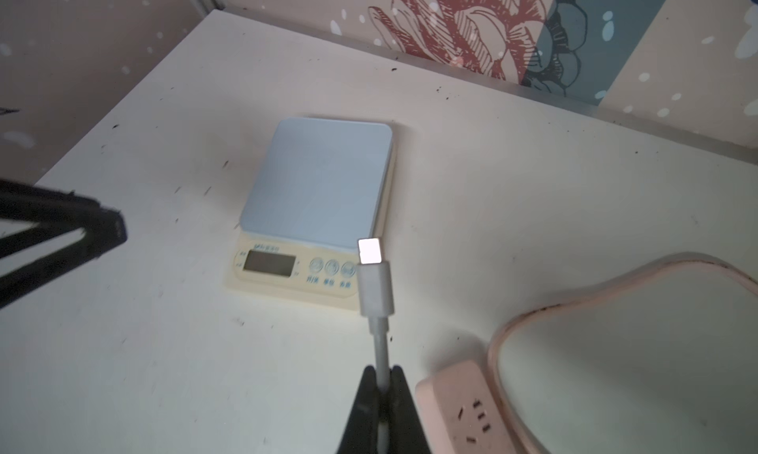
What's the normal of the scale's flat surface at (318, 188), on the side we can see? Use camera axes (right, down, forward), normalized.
x=-0.14, y=-0.37, z=-0.92
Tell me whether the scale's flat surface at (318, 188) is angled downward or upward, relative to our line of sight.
Up
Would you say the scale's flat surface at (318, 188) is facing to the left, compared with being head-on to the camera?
Yes
